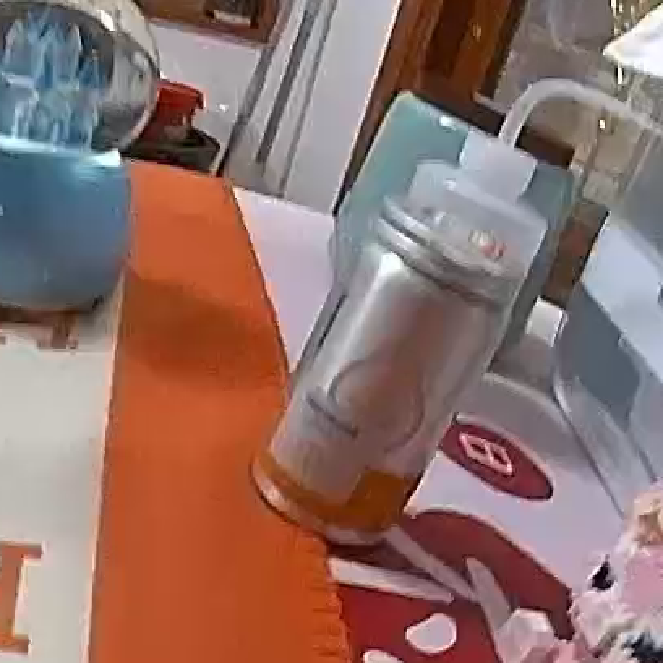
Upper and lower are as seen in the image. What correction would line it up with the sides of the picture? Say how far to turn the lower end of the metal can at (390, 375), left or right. Turn it right by 28°
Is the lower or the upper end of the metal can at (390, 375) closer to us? Upper
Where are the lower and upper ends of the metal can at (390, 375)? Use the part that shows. (307, 528) and (468, 223)
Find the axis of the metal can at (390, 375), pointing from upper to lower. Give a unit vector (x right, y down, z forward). [-0.42, 0.86, 0.29]
